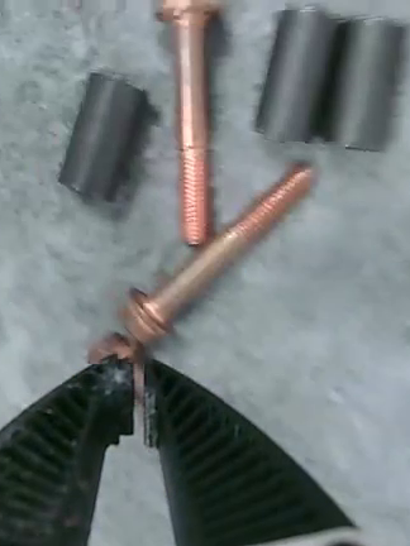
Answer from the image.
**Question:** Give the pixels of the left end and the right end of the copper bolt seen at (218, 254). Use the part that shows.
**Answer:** (130, 335) and (311, 169)

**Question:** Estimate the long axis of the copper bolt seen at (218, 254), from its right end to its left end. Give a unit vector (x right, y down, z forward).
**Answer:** [-0.74, 0.67, 0.09]

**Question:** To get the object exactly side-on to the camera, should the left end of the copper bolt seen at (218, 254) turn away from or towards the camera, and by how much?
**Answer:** turn it towards the camera by 3 degrees

